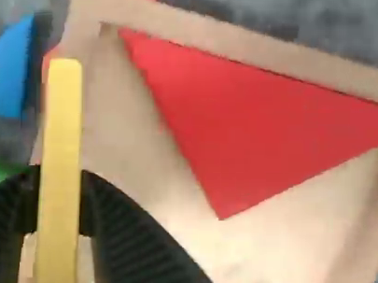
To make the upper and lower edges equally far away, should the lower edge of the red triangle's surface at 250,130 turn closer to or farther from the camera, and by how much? turn it 15° closer to the camera
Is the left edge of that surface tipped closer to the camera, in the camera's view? yes
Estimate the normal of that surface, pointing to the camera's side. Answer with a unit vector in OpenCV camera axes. x=0.08, y=0.28, z=-0.96
